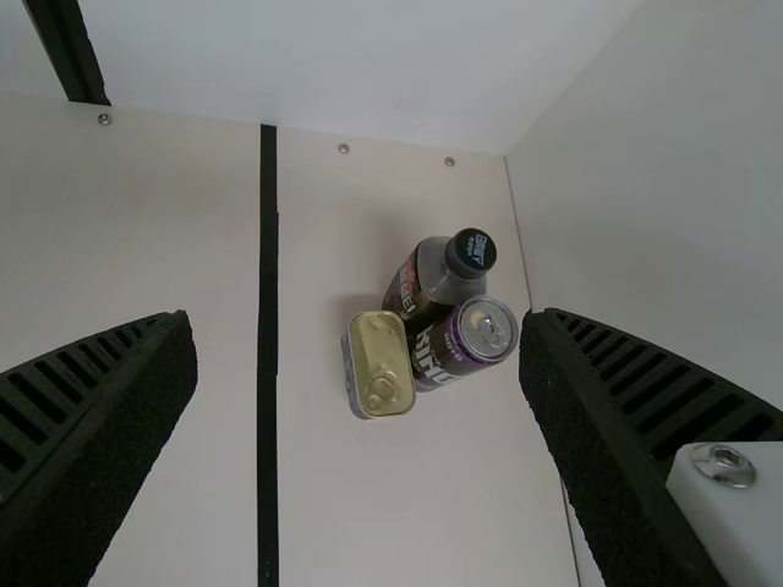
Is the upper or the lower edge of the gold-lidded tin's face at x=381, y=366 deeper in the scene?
Upper.
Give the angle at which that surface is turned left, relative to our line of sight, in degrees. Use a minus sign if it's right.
-13
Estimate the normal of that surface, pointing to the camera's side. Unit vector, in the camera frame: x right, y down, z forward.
[0.24, -0.30, -0.92]
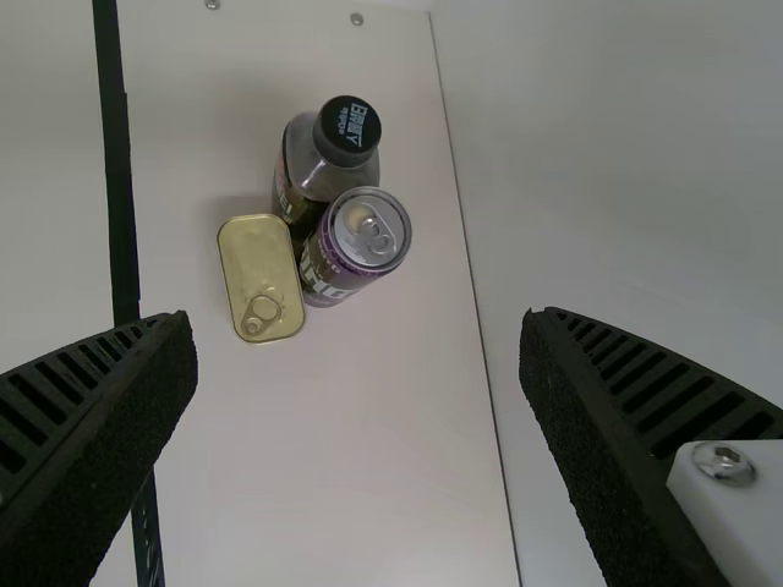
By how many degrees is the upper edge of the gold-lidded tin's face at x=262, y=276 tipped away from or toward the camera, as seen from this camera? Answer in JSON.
{"direction": "away", "degrees": 9}
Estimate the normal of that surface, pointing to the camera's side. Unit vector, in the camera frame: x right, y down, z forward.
[0.30, -0.13, -0.95]
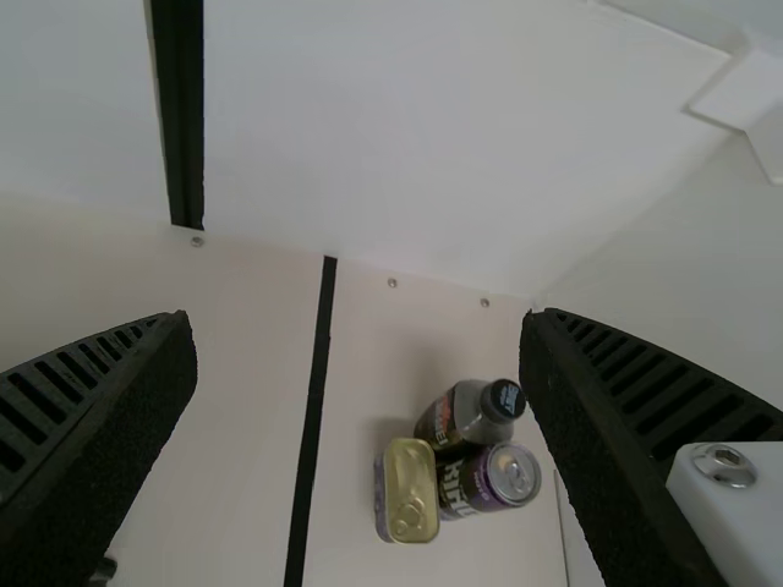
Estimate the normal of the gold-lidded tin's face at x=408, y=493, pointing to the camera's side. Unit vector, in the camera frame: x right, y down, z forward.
[0.25, -0.46, -0.85]
